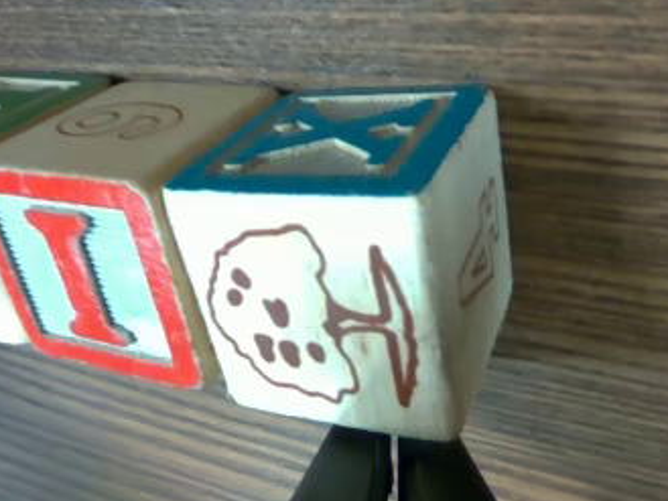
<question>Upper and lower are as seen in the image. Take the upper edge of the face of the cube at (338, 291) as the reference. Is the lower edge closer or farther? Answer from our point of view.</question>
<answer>Farther.</answer>
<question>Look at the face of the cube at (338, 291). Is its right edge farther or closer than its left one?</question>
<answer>Closer.</answer>
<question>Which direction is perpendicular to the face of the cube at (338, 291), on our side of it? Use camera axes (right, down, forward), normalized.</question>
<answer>x=-0.38, y=0.52, z=-0.77</answer>
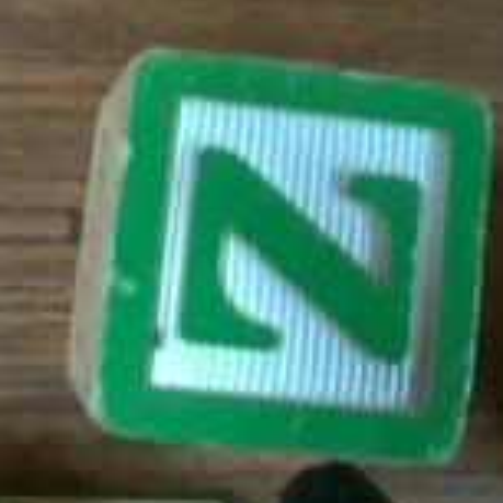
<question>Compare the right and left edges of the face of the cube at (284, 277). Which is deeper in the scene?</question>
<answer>The right edge.</answer>
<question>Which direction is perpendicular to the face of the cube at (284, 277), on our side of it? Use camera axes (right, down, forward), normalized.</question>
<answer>x=0.19, y=-0.01, z=-0.98</answer>
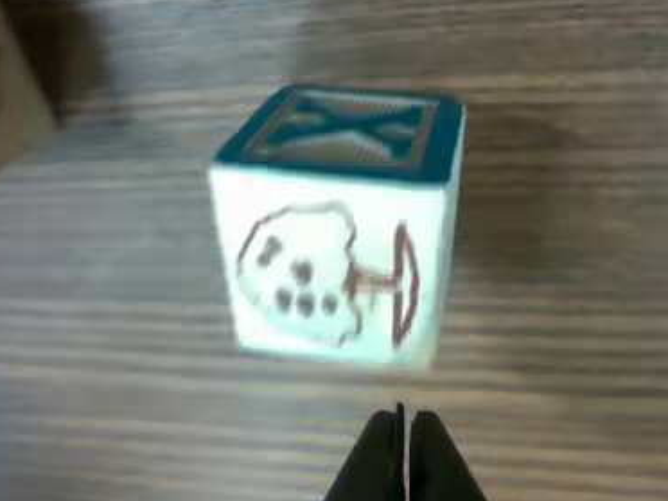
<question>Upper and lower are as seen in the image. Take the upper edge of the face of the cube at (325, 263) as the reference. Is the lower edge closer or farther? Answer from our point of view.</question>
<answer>Farther.</answer>
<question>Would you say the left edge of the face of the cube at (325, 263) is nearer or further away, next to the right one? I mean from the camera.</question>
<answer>Further away.</answer>
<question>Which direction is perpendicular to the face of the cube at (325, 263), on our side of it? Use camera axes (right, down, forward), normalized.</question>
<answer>x=-0.26, y=0.51, z=-0.82</answer>
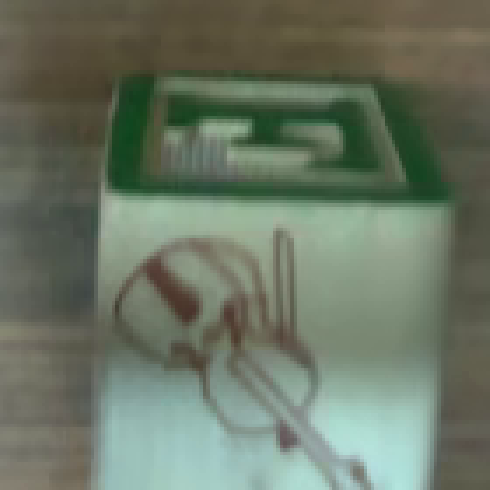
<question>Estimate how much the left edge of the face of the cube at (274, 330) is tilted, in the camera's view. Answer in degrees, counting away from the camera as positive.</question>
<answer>-5</answer>
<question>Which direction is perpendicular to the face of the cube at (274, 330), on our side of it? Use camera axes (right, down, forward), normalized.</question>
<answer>x=0.05, y=0.46, z=-0.89</answer>
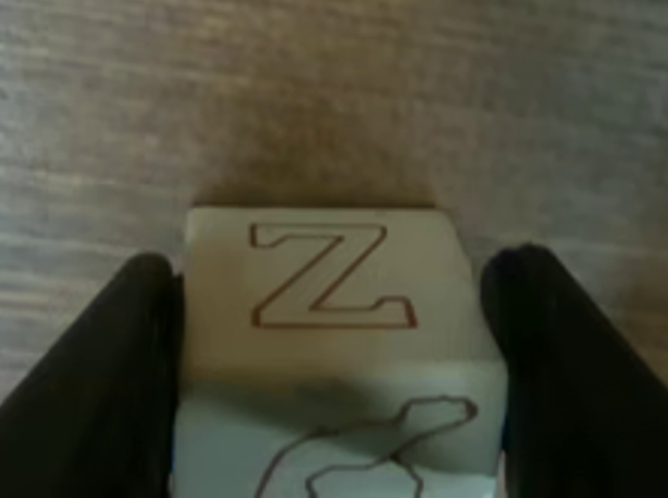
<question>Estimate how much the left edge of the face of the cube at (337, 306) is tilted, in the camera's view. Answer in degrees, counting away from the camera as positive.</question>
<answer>-5</answer>
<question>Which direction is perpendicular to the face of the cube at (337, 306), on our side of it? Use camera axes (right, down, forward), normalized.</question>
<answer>x=0.04, y=-0.89, z=-0.46</answer>
